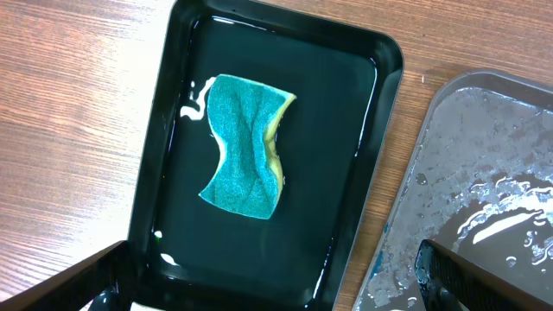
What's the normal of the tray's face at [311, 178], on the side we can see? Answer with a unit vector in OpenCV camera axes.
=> x=-0.01, y=0.12, z=-0.99
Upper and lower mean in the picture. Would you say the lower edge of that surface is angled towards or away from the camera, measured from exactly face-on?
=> away from the camera
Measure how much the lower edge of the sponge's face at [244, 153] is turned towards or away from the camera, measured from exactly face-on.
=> 7° away from the camera
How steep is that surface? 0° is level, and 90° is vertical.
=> 2°
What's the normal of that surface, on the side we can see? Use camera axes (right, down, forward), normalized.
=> x=-0.02, y=0.13, z=-0.99
